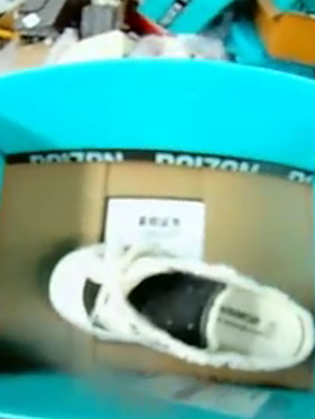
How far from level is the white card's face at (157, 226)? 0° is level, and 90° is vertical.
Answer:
0 degrees
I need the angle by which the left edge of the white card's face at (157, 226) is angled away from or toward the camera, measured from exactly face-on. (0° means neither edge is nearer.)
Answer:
Away from the camera by 2 degrees
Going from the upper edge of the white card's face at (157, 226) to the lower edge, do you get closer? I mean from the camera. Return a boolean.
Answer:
True
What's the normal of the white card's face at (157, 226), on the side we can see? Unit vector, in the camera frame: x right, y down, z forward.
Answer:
(-0.03, -0.36, -0.93)
